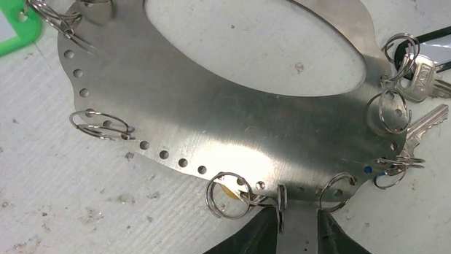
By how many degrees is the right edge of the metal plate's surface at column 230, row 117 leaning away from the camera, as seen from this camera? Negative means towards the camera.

-5

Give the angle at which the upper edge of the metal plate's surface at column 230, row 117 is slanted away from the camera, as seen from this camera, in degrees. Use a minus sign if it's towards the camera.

14

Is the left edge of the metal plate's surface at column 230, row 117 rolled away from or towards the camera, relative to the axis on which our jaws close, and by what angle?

9° towards

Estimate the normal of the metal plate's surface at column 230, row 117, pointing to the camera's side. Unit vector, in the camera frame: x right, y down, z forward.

[-0.11, -0.21, -0.97]

